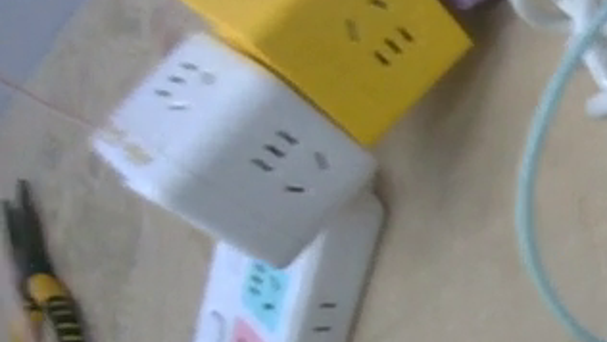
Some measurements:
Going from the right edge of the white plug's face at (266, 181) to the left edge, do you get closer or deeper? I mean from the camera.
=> Closer.
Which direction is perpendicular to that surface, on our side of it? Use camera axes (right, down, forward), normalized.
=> [0.40, 0.32, -0.86]
